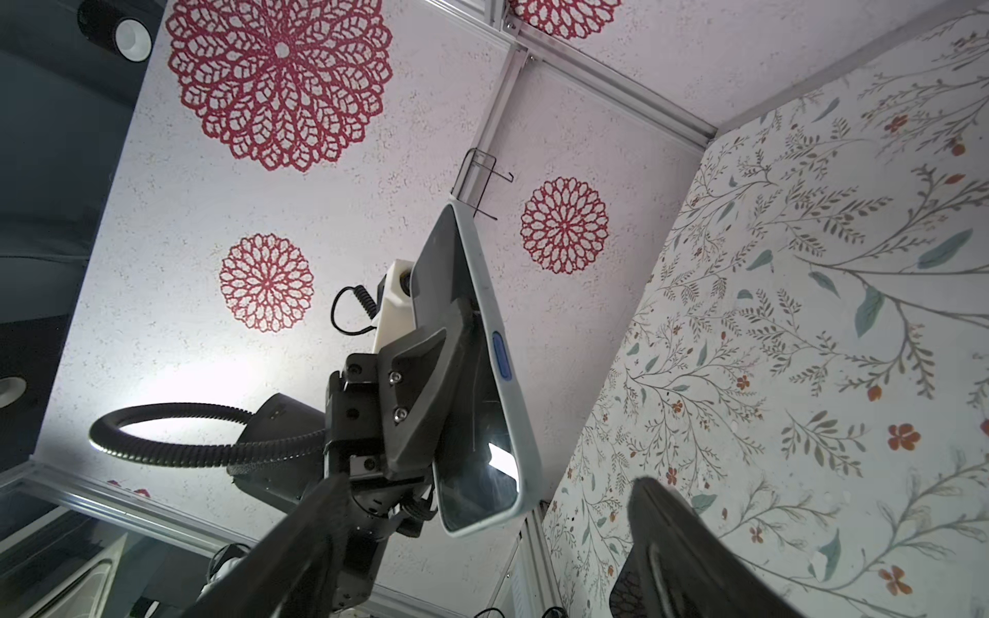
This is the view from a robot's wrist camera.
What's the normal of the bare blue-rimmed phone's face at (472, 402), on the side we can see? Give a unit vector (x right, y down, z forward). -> [-0.81, -0.14, -0.57]
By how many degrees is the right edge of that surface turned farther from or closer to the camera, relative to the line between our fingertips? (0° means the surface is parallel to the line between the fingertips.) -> 55° closer
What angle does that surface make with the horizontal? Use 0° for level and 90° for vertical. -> 31°
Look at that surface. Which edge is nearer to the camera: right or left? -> right
